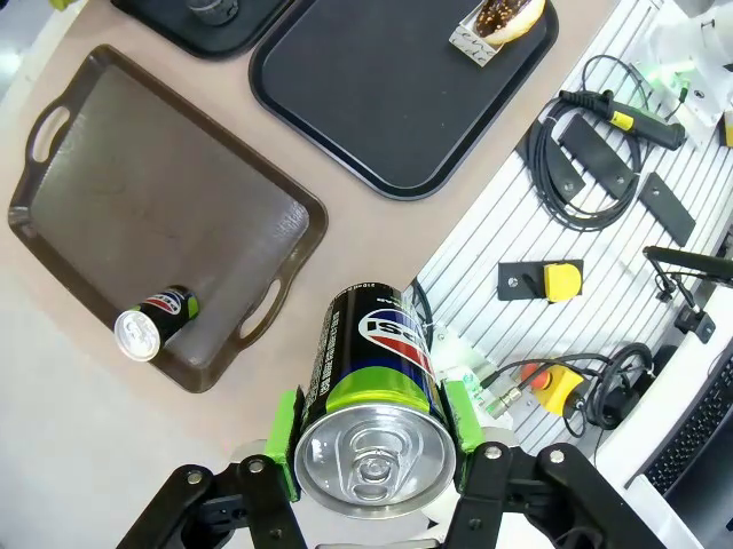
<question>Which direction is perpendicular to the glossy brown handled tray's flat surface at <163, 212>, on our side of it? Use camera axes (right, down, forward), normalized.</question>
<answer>(0.04, 0.18, -0.98)</answer>
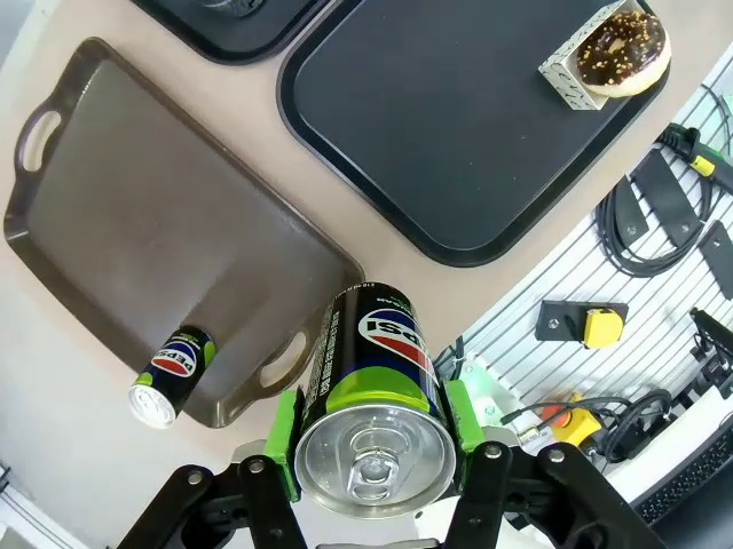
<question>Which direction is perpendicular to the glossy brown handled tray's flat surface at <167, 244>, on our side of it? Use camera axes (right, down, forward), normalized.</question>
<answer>(-0.04, 0.37, -0.93)</answer>
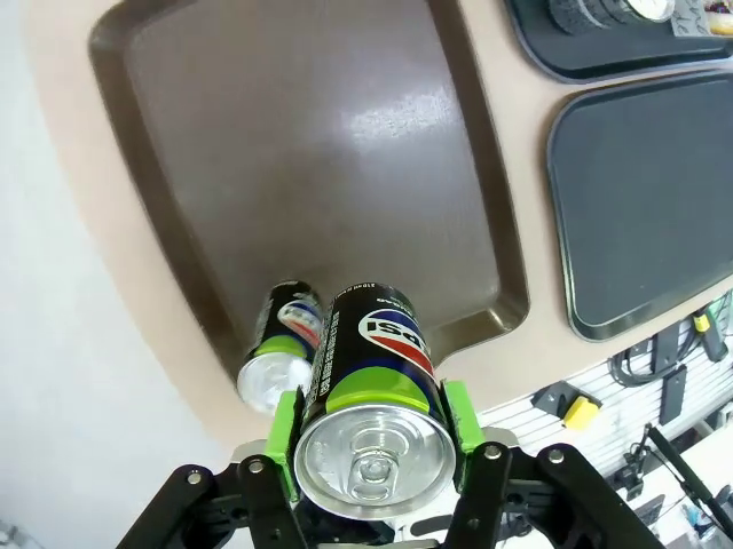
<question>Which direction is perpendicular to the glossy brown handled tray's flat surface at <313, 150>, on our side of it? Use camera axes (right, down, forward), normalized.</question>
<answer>(0.08, 0.37, -0.92)</answer>
